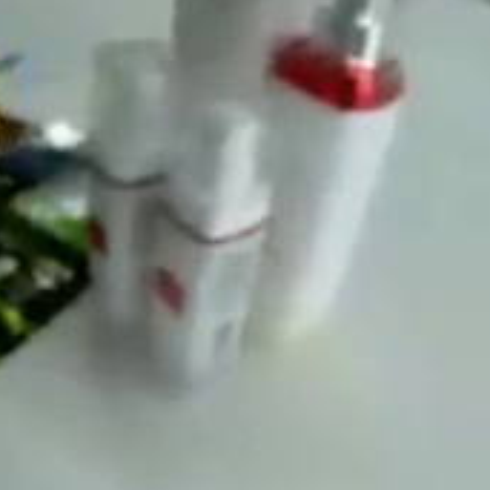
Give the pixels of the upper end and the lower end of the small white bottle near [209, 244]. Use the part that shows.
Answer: [225, 102] and [191, 387]
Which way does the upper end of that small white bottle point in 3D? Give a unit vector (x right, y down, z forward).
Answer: (0.13, -0.84, -0.53)
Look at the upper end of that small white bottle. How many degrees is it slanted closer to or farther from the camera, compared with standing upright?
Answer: 7° farther from the camera.
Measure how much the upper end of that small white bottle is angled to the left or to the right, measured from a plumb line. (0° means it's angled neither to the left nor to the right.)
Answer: 2° to the left.
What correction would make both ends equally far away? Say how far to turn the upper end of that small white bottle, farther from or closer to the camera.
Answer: Turn it 34° farther from the camera.
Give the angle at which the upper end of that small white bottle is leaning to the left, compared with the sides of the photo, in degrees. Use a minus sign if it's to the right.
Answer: -7
